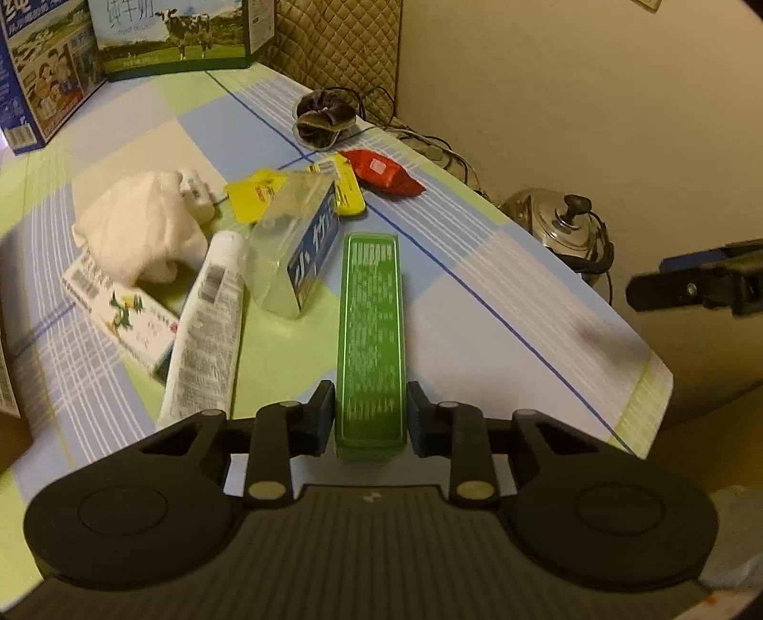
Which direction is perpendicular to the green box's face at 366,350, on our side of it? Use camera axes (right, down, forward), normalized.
x=0.09, y=-0.50, z=-0.86

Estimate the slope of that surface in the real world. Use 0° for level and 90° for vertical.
3°

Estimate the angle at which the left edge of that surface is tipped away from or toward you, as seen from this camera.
3° toward

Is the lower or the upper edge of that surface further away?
Upper

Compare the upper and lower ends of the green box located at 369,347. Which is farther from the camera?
Upper

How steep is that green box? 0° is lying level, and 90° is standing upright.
2°

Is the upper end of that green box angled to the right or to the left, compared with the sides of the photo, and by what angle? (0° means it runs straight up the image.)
0°

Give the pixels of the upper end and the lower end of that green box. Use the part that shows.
370,233 and 369,461

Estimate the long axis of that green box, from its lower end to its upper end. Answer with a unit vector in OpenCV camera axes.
x=-0.01, y=-0.87, z=0.50

